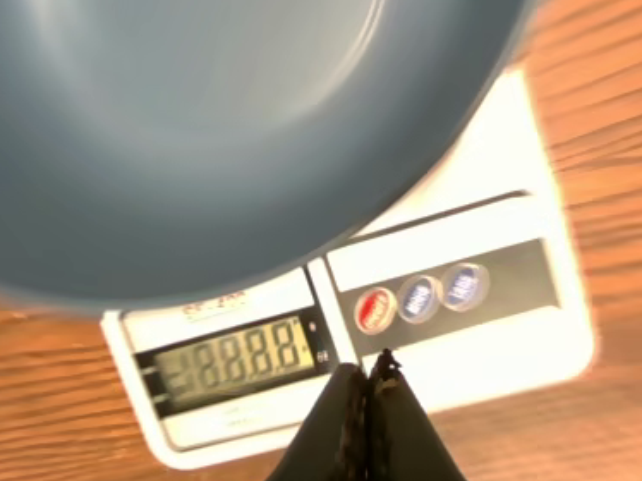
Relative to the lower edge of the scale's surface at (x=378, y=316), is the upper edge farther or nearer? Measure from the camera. Nearer.
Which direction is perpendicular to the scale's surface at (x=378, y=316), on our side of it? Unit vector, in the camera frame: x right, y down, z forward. [-0.18, 0.22, -0.96]
